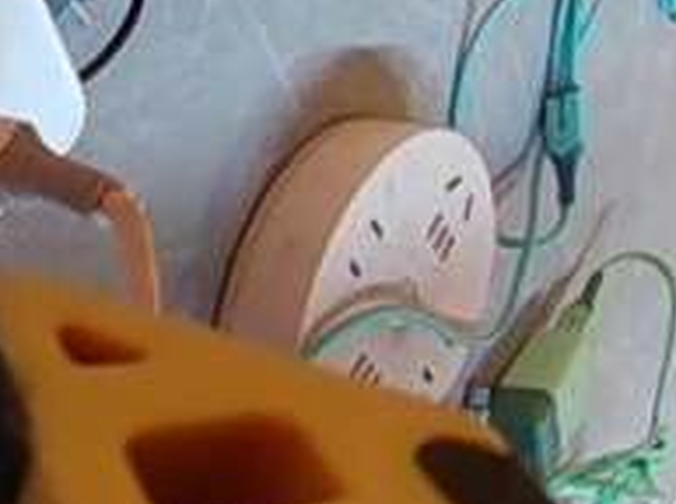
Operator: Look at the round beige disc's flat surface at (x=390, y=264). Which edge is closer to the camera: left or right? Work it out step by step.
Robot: Normal (right, down, forward): (0.81, 0.21, -0.55)
Result: Left
